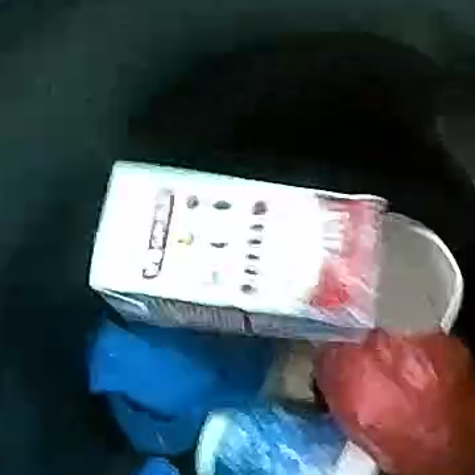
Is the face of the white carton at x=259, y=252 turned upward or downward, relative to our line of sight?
Up.

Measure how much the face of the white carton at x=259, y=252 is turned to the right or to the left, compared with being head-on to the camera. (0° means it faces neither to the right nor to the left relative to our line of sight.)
Left by 17°.

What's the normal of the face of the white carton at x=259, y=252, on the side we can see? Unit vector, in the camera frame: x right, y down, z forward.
(-0.30, -0.27, -0.91)

